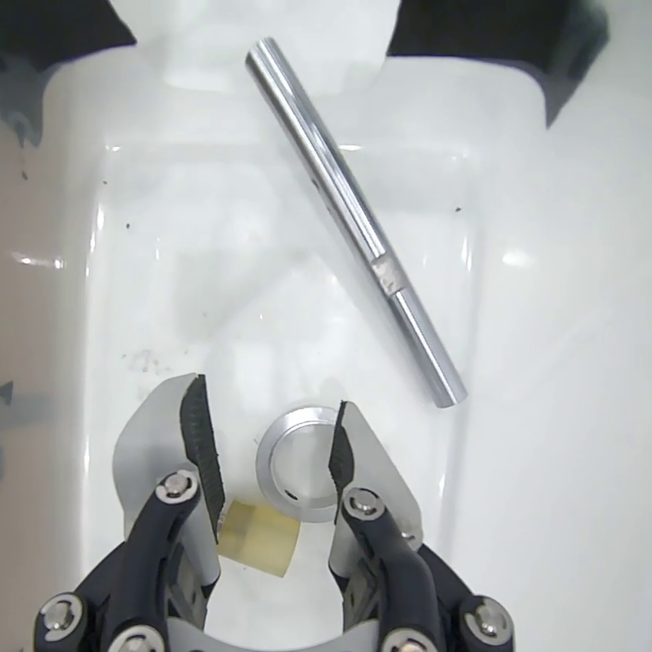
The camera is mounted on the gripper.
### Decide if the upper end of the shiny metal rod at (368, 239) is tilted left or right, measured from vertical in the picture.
Left.

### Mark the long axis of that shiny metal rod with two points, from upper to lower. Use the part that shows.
(254, 44) and (457, 403)

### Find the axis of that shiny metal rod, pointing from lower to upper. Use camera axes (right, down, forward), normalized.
x=-0.52, y=-0.85, z=-0.08

